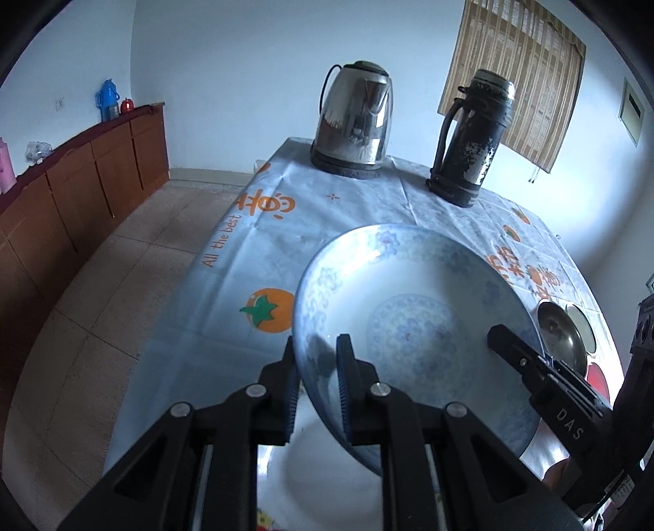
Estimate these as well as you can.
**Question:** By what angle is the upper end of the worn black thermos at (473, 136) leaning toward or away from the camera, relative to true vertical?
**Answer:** toward by 1°

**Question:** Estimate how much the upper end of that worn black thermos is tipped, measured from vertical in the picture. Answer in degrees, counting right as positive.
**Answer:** 20

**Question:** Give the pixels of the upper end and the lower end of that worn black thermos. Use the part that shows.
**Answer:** (494, 72) and (446, 200)

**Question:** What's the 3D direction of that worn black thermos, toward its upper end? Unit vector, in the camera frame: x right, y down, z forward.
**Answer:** x=0.16, y=-0.70, z=-0.69

